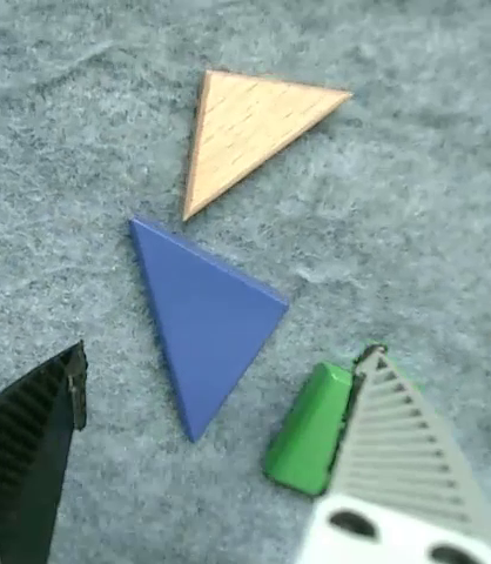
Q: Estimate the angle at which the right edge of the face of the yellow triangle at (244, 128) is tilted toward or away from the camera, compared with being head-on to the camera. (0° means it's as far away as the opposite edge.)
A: Away by 10 degrees.
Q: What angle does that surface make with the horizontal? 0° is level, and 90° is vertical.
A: 3 degrees.
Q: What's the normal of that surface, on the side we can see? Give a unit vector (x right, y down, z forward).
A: (0.18, 0.21, -0.96)
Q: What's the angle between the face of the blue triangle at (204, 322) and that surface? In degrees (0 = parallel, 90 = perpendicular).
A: 4 degrees.
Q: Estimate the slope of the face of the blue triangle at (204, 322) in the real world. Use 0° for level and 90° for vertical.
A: 4 degrees.
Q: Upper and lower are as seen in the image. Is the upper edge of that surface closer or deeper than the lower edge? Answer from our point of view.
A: Closer.
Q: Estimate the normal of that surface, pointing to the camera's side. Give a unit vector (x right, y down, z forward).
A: (0.12, 0.26, -0.96)
